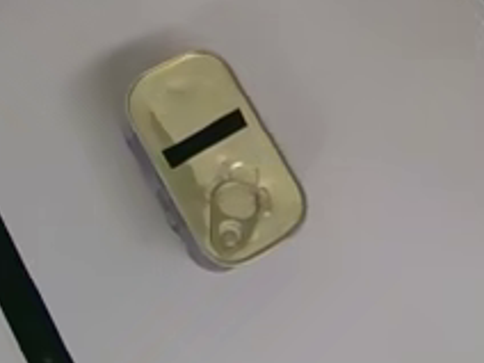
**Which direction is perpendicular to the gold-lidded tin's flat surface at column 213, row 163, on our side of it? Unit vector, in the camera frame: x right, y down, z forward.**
[0.16, -0.19, -0.97]

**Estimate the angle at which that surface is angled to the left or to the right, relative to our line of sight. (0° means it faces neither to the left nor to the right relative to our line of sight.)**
right by 8°

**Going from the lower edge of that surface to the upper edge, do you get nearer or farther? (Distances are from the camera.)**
farther

